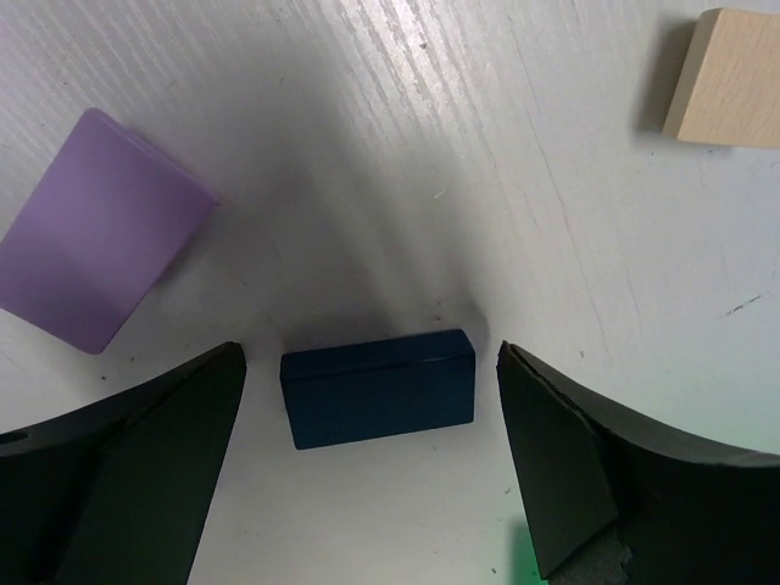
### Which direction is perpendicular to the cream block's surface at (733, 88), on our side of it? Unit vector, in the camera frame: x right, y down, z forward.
x=0.14, y=0.42, z=-0.90

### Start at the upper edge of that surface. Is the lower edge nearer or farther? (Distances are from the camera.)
farther

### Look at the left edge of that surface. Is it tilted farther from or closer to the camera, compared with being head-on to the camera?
closer to the camera

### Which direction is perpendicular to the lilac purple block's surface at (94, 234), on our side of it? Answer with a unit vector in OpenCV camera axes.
x=0.13, y=0.42, z=-0.90

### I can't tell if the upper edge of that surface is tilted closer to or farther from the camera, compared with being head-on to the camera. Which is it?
closer to the camera

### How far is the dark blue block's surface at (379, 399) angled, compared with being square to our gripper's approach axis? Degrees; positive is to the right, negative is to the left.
9

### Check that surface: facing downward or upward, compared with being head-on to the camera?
downward

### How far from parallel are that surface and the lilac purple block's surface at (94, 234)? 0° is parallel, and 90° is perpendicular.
1°

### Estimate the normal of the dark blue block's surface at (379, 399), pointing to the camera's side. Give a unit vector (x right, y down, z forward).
x=0.14, y=0.44, z=-0.89

